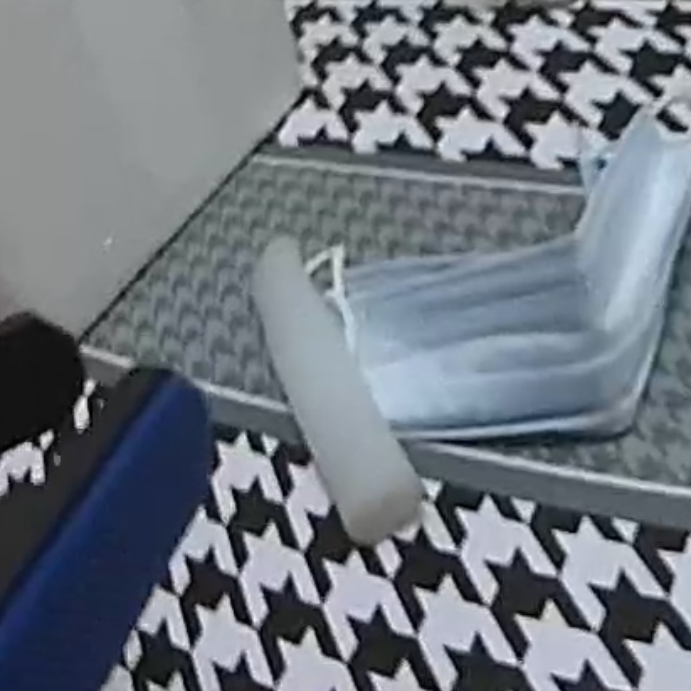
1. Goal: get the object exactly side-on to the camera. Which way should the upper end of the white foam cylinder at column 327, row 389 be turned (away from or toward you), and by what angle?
turn it toward me by 47 deg
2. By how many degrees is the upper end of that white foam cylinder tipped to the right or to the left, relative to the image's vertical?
left by 23 deg
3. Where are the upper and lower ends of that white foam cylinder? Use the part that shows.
column 266, row 239 and column 394, row 536
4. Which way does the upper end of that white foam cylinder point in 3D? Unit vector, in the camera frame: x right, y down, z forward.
(-0.28, -0.61, 0.74)
